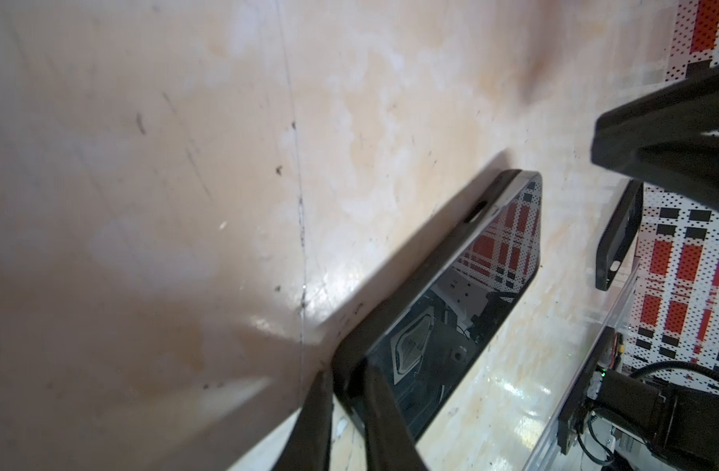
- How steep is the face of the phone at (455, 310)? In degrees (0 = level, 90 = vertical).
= 2°
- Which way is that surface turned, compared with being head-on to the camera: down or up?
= down
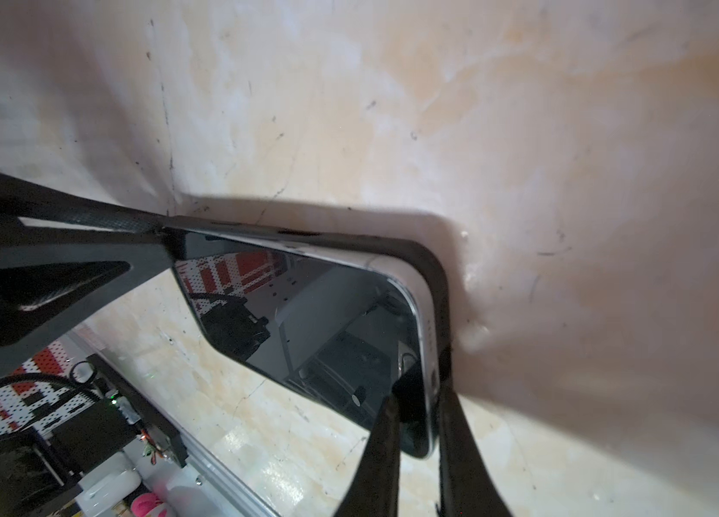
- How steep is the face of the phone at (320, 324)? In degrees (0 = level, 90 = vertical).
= 3°
